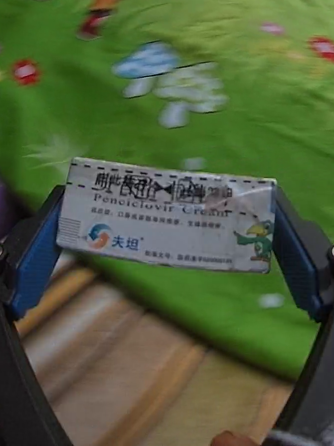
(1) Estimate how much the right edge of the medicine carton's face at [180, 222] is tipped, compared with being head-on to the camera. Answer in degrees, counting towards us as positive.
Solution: 0
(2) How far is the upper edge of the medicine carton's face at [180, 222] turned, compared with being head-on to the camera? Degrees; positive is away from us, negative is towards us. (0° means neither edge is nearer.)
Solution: 6
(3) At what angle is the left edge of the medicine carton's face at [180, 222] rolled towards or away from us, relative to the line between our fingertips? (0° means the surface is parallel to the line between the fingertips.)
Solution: away from us by 2 degrees
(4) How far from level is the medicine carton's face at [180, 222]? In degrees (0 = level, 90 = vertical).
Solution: 7 degrees
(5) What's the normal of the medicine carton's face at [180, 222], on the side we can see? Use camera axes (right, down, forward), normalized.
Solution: x=-0.03, y=-0.10, z=-0.99
